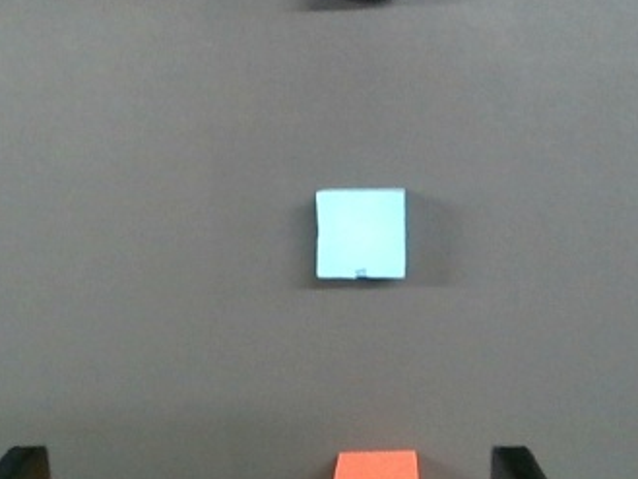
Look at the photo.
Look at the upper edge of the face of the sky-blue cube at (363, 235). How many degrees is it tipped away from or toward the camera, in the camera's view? 3° toward
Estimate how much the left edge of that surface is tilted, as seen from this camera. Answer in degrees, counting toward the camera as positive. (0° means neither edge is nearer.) -2
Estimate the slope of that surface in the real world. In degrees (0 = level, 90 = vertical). 2°
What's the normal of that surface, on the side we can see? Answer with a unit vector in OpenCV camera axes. (-0.09, 0.06, -0.99)
